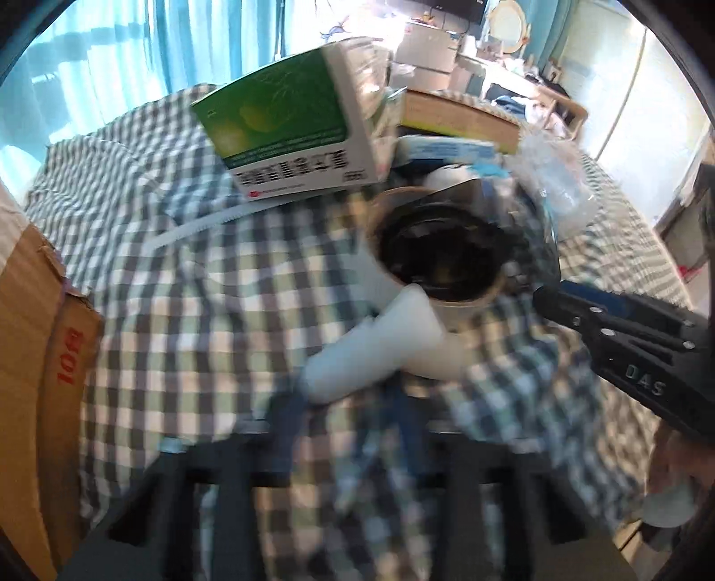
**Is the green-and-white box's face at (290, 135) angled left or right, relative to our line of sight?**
left

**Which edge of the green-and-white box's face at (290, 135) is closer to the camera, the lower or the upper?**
the upper edge

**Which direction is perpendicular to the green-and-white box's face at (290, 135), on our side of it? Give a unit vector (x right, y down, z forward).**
(-0.19, 0.82, -0.54)

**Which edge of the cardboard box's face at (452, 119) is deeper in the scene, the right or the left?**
the right edge

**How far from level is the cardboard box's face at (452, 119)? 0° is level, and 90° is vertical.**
55°

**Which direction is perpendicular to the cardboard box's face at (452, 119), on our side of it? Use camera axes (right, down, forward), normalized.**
(0.13, 0.43, -0.89)

